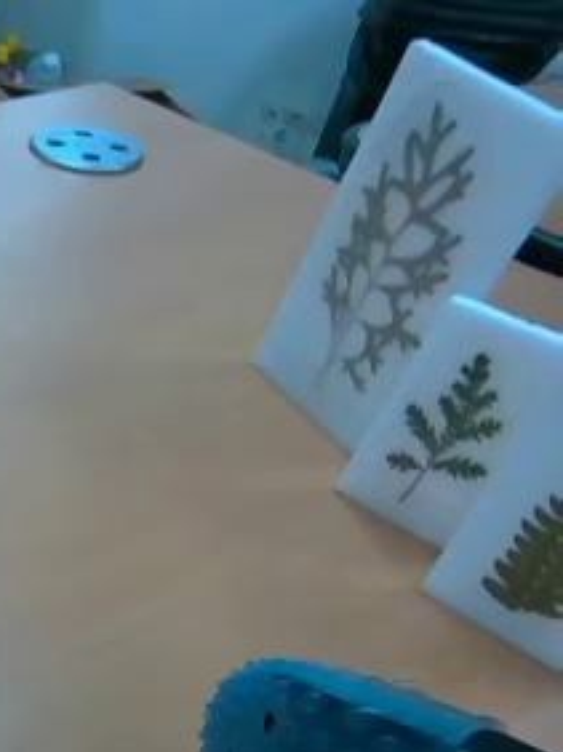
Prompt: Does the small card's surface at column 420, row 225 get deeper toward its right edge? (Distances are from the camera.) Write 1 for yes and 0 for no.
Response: 0

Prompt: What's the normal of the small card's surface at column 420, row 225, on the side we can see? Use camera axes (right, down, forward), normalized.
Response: [-0.69, -0.03, -0.73]

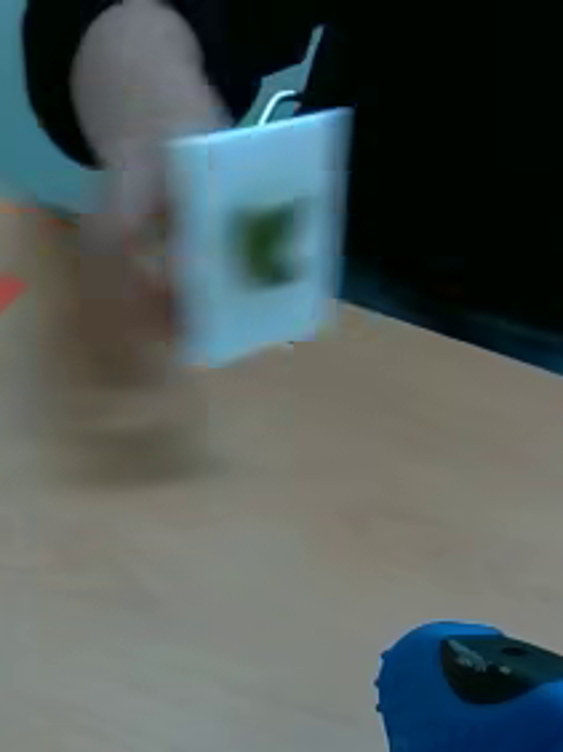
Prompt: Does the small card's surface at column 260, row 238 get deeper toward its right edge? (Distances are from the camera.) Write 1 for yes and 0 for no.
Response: 1

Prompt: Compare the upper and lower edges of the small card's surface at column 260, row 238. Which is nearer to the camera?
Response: Upper.

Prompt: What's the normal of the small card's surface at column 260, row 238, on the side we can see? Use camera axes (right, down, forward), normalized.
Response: [0.61, 0.30, -0.74]

